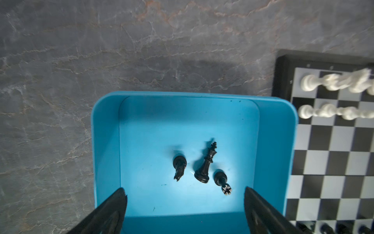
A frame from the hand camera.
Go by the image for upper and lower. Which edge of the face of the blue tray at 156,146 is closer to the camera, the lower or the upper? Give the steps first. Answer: Normal (right, down, forward): x=0.08, y=0.10, z=-0.99
Result: upper
